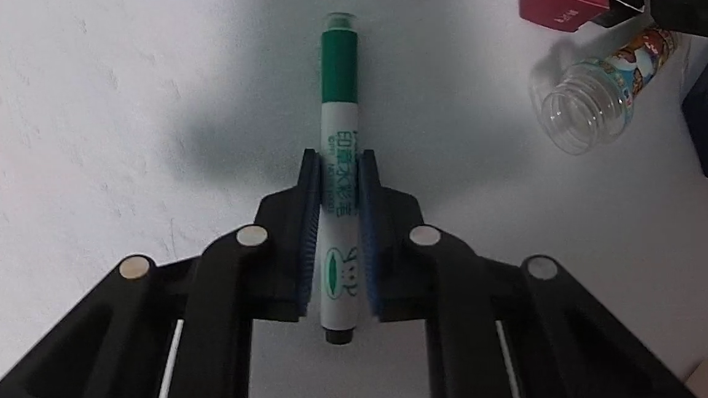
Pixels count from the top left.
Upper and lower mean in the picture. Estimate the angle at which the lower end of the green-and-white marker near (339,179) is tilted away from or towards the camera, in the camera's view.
3 deg away from the camera

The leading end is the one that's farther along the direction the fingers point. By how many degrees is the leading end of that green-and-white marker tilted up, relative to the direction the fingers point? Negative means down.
61

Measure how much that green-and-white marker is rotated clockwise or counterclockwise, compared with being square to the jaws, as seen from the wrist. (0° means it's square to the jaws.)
0 deg

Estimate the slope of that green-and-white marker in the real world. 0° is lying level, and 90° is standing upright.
0 deg

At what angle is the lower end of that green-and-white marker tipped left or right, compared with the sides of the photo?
0 deg

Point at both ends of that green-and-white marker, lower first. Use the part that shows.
(338,344) and (340,13)

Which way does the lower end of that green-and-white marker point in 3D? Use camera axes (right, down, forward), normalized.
x=0.00, y=1.00, z=0.09

